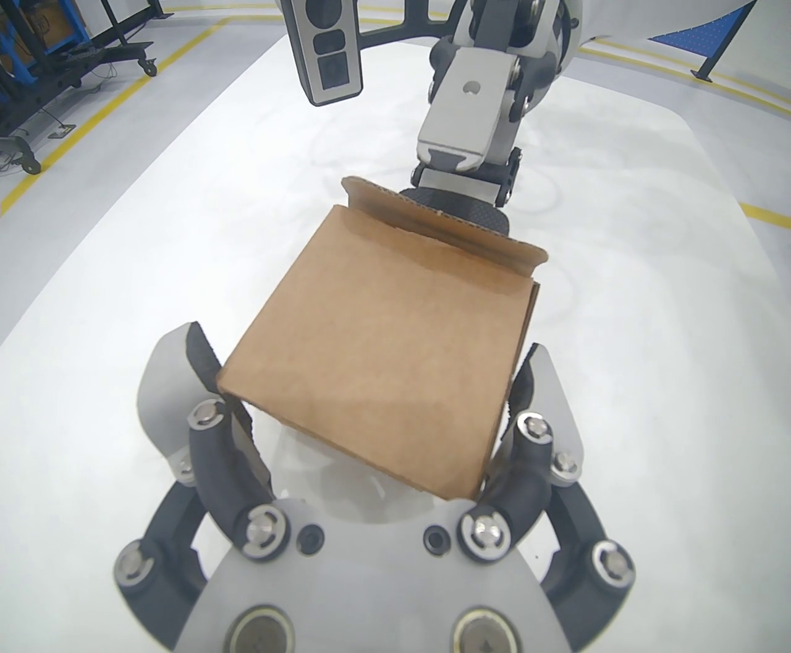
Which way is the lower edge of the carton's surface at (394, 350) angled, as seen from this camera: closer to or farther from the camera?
closer
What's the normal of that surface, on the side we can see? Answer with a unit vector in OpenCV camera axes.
x=0.14, y=-0.45, z=-0.88
